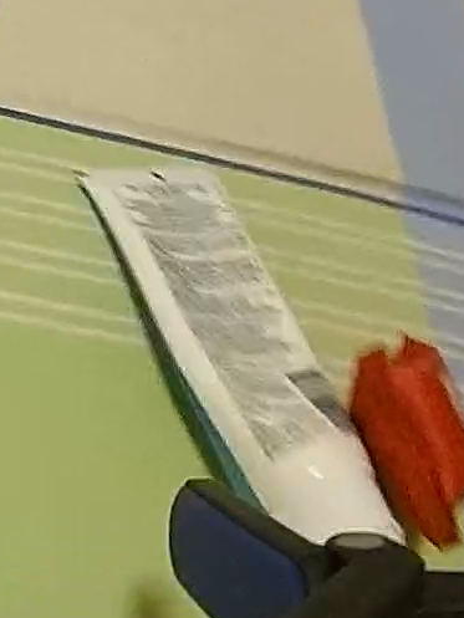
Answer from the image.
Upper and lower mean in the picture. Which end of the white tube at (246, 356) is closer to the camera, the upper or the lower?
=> the lower end
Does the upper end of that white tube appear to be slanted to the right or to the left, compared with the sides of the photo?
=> to the left
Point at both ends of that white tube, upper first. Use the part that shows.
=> (128, 143) and (351, 573)
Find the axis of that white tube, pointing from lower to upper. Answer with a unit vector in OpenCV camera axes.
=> x=-0.37, y=-0.65, z=0.67
